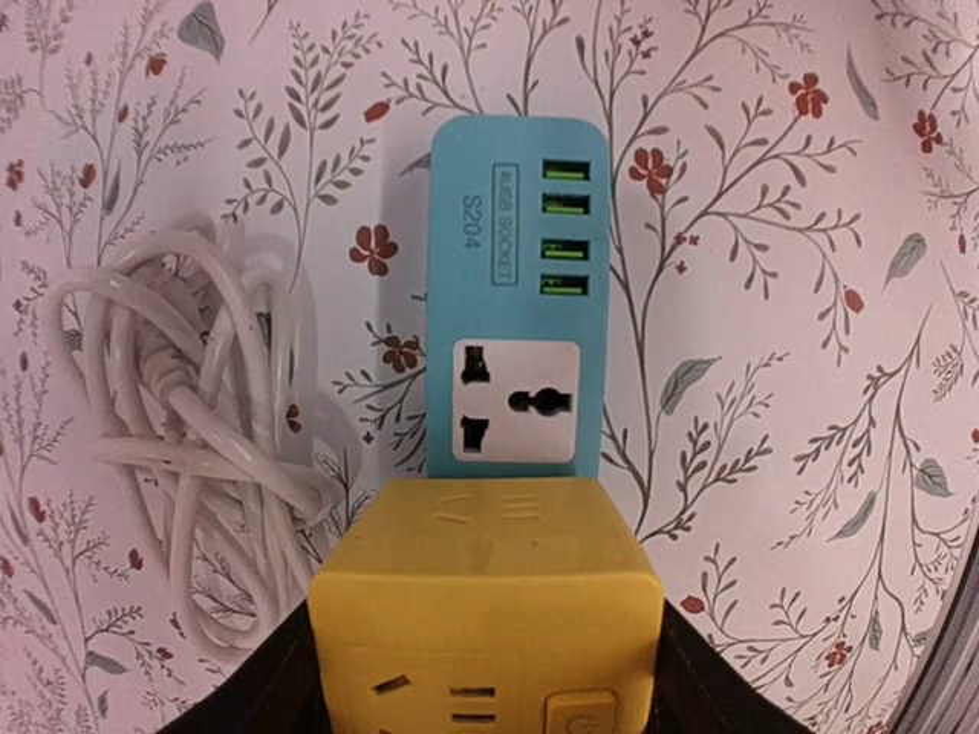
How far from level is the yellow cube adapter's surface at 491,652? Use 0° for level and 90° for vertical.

7°

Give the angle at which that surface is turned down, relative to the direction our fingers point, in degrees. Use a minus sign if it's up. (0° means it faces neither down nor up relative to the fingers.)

-24

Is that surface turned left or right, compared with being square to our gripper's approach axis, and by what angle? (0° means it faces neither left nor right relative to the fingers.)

2° left

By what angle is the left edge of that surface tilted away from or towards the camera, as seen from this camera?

2° away

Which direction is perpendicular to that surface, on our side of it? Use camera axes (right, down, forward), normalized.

[-0.03, 0.03, -1.00]

